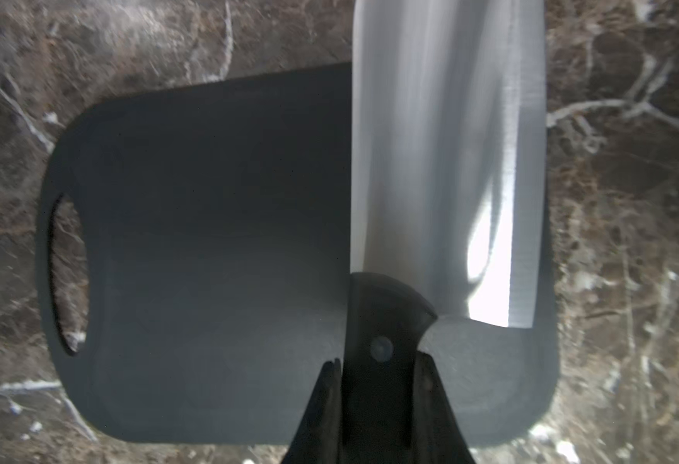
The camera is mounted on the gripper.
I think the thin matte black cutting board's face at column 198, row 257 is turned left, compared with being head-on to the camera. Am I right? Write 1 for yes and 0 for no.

1

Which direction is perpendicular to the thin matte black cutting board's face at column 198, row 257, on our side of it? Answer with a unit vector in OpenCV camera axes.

[-0.20, 0.03, -0.98]

